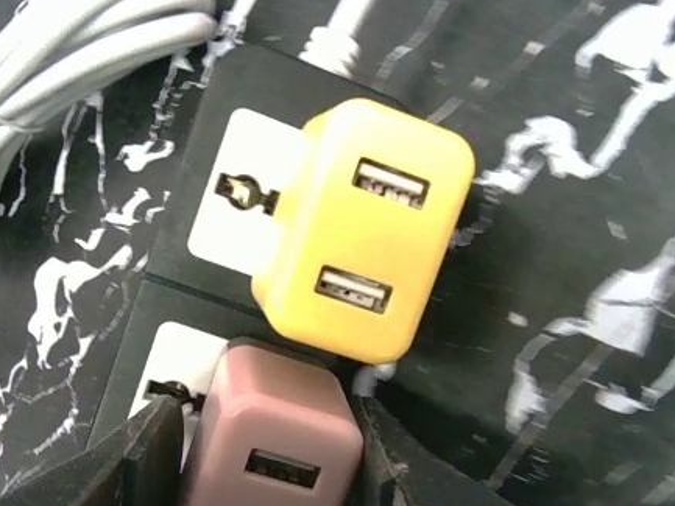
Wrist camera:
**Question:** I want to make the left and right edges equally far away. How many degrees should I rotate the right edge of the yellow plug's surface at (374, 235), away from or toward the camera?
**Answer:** Turn it toward the camera by 8 degrees.

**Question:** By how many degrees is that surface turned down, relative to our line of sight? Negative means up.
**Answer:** 6

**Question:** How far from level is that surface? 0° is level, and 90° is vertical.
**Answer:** 37 degrees.

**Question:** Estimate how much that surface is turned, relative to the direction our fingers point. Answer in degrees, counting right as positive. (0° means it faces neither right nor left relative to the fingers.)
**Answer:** 0

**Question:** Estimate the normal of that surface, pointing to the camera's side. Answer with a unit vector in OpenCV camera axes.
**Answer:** (0.08, 0.13, -0.99)

